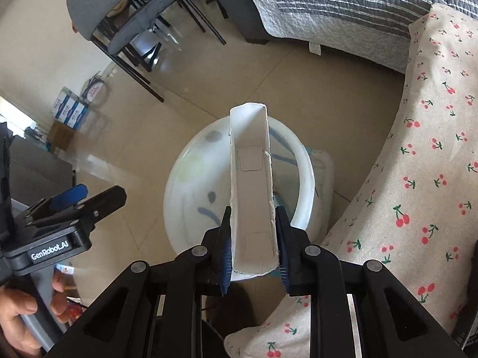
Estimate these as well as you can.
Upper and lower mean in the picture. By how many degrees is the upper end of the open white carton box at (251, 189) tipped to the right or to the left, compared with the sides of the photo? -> left by 3°
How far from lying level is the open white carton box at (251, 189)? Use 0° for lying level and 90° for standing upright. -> 3°
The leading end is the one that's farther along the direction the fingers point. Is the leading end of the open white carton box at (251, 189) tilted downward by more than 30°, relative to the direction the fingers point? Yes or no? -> no
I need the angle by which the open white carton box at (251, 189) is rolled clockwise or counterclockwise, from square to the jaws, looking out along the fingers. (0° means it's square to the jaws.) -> CCW by 4°
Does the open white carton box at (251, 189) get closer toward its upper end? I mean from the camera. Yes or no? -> no
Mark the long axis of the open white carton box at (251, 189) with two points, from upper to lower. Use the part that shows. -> (247, 102) and (256, 276)
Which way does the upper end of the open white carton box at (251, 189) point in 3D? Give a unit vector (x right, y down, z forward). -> x=-0.03, y=-0.95, z=0.31
